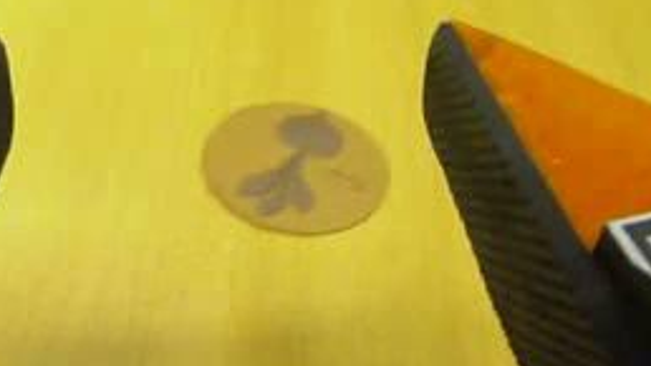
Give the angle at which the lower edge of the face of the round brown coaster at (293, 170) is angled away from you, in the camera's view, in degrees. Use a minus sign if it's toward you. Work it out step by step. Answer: Normal (right, down, forward): x=0.31, y=-0.51, z=-0.80
Result: -33
